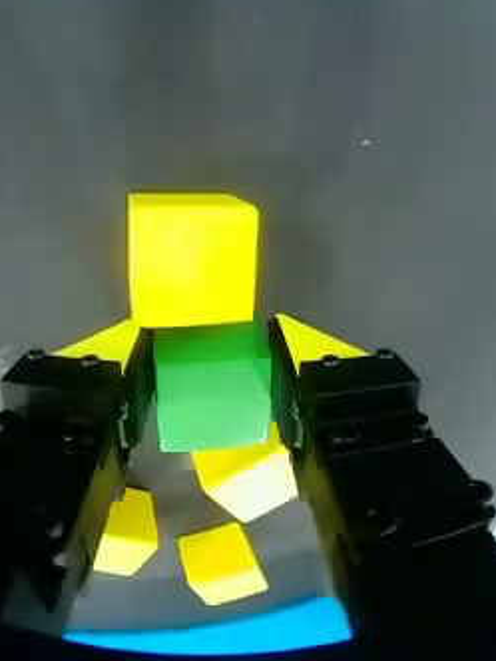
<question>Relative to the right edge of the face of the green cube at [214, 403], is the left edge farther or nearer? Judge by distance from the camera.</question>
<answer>nearer</answer>
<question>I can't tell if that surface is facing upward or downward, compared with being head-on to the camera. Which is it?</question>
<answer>downward</answer>
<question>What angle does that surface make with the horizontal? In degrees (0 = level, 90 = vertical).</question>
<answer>4 degrees</answer>
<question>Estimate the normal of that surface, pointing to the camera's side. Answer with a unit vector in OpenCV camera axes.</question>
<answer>(0.23, 0.38, -0.90)</answer>
